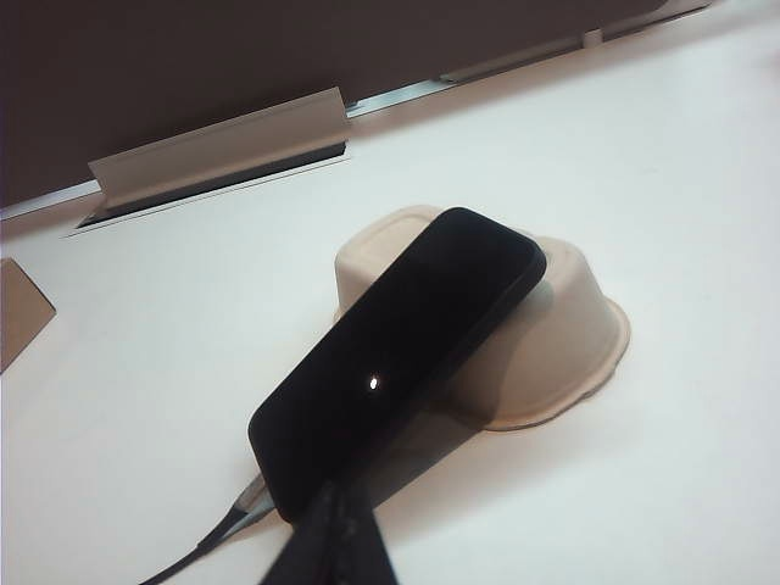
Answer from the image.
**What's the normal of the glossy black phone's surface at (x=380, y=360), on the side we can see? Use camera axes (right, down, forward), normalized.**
x=-0.47, y=-0.49, z=-0.74

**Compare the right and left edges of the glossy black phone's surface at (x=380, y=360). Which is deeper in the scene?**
Left

